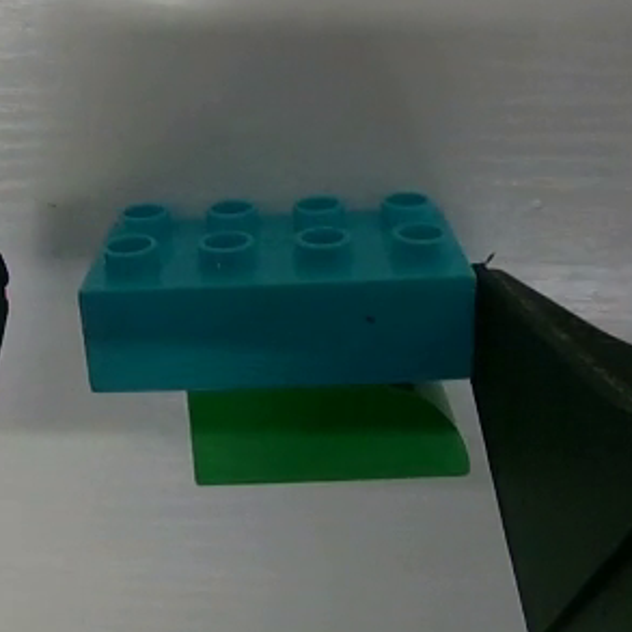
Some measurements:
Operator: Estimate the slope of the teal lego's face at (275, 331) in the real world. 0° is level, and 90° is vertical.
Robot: 3 degrees
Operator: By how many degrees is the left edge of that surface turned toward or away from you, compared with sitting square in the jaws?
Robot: 1 degree away from me
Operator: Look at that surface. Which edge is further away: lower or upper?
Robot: the lower edge
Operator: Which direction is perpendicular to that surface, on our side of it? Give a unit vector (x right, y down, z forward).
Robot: [0.03, 0.41, -0.91]
